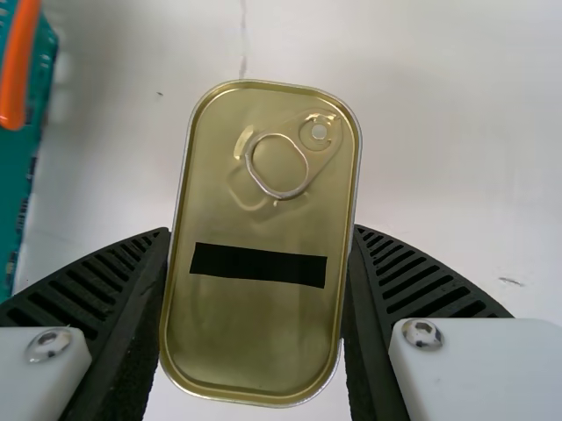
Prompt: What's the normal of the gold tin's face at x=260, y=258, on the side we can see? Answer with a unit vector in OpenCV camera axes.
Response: (0.01, -0.10, -0.99)

